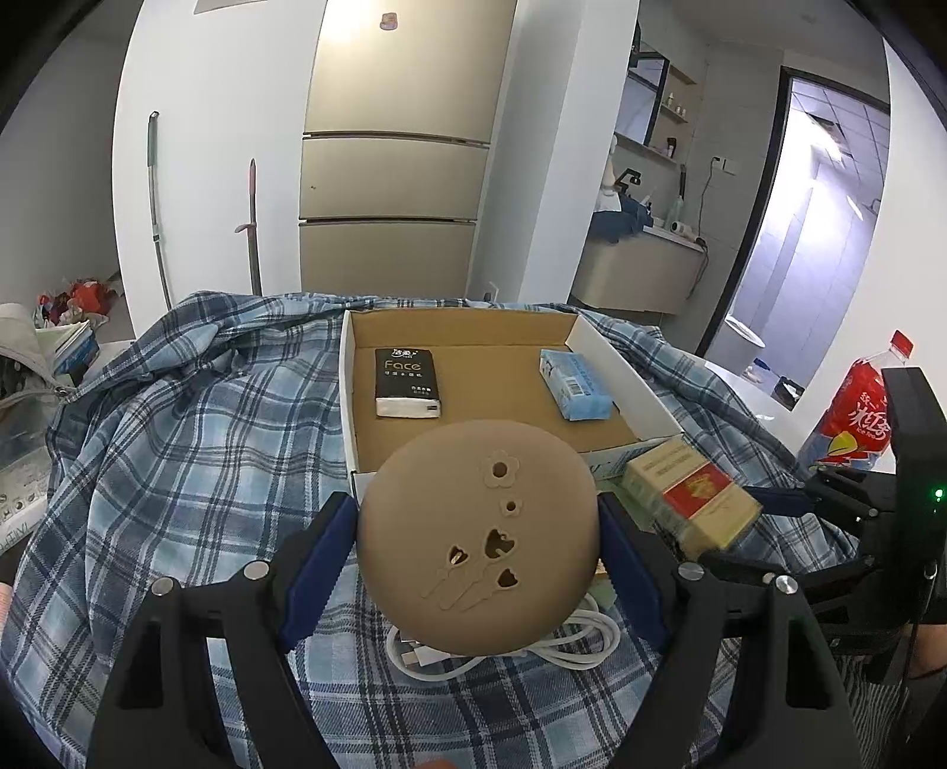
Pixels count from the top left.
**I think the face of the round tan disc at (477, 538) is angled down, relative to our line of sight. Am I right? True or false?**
false

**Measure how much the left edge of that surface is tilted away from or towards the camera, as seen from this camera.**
3° away from the camera

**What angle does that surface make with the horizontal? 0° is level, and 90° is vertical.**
21°

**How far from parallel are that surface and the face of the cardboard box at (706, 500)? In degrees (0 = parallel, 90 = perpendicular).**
21°

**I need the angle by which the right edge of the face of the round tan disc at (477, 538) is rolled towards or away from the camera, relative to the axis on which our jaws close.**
4° towards the camera

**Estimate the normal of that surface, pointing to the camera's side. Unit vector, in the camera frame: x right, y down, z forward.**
(-0.06, -0.60, -0.80)

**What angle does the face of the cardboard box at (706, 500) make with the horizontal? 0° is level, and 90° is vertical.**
12°

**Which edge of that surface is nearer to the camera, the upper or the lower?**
the lower edge

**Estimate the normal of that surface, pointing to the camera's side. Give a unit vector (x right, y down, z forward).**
(-0.04, -0.84, -0.54)

